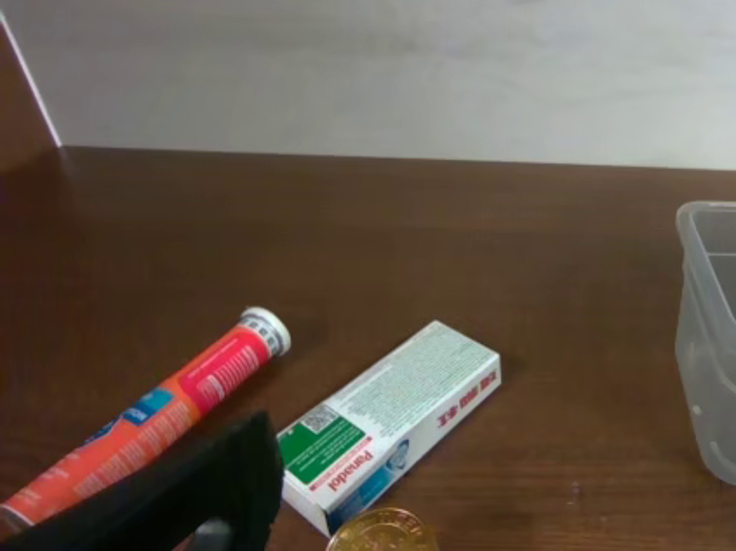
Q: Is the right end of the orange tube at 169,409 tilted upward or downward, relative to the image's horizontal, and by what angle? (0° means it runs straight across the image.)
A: Up by 39 deg
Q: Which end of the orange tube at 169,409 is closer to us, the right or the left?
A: Left
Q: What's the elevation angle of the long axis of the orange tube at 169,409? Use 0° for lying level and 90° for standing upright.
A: 1 deg
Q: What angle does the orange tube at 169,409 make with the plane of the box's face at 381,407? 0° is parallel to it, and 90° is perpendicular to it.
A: 1 deg
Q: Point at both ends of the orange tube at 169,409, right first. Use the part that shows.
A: 278,320 and 19,529
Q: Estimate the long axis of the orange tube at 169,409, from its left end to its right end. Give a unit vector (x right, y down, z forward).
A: x=0.58, y=-0.53, z=0.62
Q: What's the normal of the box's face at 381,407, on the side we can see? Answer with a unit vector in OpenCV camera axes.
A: x=-0.12, y=-0.82, z=-0.55
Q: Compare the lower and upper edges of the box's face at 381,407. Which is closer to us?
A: Lower
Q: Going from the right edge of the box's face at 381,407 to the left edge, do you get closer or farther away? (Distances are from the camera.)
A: Farther away
